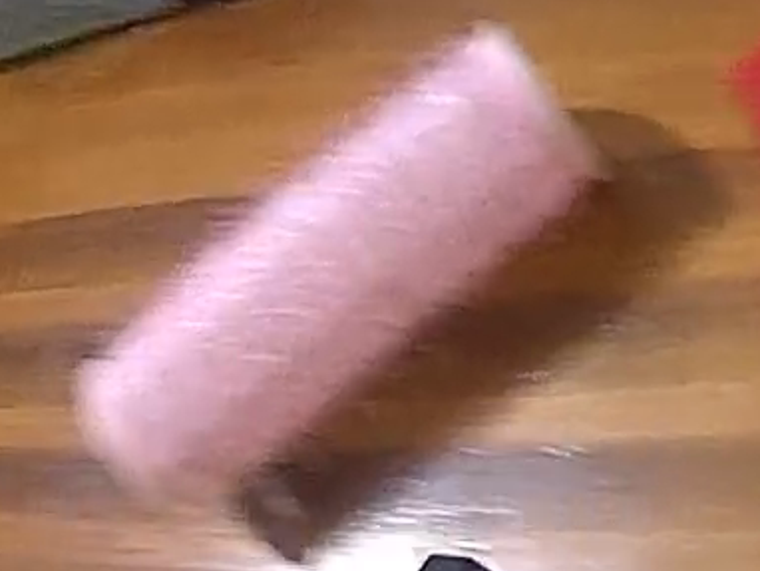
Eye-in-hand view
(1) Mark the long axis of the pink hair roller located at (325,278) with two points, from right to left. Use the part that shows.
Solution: (547,87) and (116,480)
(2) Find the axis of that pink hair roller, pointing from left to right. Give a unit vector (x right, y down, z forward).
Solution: (0.75, -0.64, -0.14)
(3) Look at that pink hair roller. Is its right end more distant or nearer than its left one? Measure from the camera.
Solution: Nearer
